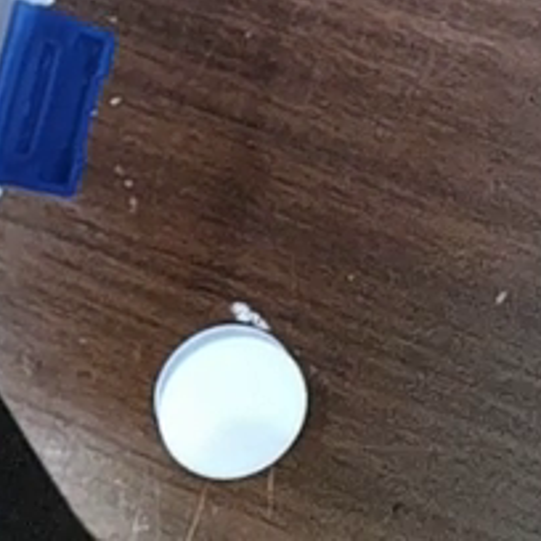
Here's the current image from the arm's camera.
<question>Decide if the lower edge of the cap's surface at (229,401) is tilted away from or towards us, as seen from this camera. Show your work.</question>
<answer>Normal (right, down, forward): [0.15, 0.09, -0.99]
Result: Away</answer>
